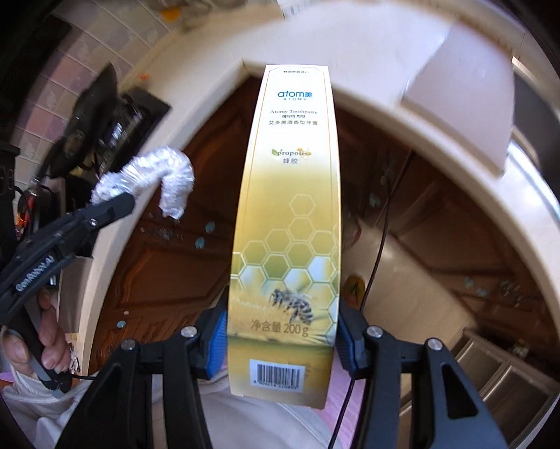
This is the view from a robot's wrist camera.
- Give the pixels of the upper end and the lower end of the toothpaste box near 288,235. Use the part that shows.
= 296,63 and 277,407
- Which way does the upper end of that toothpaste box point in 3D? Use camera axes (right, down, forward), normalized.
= (0.06, -0.96, 0.29)
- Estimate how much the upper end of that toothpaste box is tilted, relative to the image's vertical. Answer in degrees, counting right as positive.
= 3
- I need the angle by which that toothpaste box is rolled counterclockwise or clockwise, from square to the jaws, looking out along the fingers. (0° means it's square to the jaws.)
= 4° clockwise.
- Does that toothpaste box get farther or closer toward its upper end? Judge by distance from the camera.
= Farther.
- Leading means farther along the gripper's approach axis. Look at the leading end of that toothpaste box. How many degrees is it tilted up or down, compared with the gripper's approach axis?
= 61° up.
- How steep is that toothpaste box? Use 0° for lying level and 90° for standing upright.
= 6°.
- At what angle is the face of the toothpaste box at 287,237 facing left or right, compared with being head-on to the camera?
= 7° left.
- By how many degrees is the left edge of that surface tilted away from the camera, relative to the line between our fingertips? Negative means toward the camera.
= 9
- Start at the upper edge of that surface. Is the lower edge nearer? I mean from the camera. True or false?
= True.
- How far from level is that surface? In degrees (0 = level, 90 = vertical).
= 12°.
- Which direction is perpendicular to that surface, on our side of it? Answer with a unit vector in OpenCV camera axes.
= (-0.15, -0.30, -0.94)
